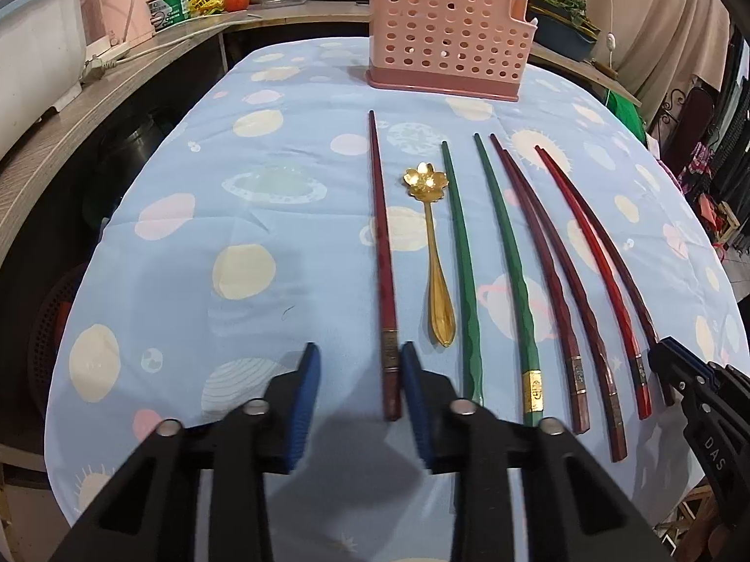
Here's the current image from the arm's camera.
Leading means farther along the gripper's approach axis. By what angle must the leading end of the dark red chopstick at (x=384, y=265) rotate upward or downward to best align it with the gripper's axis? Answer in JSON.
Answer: {"turn": "down", "degrees": 41}
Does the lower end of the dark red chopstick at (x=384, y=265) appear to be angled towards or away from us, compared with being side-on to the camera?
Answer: towards
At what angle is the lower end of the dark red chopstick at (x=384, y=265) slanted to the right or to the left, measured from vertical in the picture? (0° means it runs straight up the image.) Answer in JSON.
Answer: {"direction": "right", "degrees": 4}
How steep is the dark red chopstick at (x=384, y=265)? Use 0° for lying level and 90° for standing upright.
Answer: 1 degree
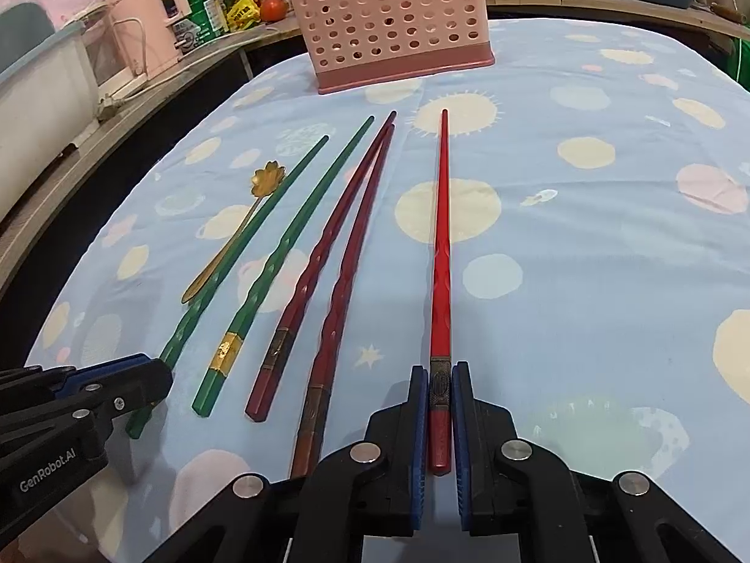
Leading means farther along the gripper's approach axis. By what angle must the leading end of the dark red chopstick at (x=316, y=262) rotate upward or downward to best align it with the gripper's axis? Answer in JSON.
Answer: {"turn": "down", "degrees": 36}
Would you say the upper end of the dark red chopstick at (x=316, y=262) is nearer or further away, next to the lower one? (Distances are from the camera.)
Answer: further away
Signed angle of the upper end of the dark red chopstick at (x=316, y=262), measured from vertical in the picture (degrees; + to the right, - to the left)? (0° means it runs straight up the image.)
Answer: 25
